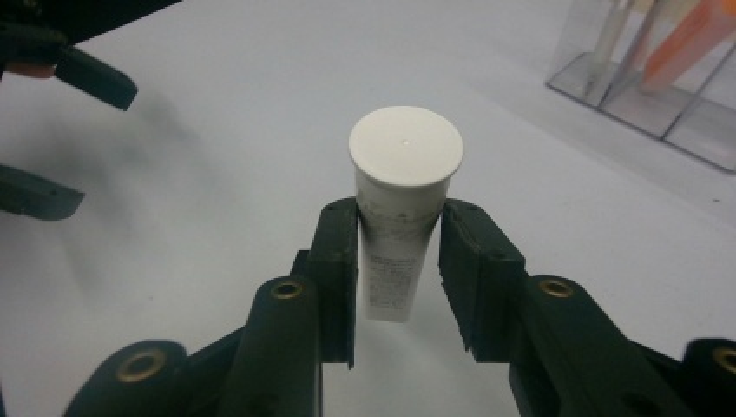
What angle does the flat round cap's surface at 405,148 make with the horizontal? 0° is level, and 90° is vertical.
4 degrees

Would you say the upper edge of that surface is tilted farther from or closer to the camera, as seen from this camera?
farther from the camera

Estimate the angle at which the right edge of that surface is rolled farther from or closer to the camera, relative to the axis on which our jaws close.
1 degree closer to the camera

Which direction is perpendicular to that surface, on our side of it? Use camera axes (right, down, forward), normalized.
(-0.01, -0.54, -0.84)

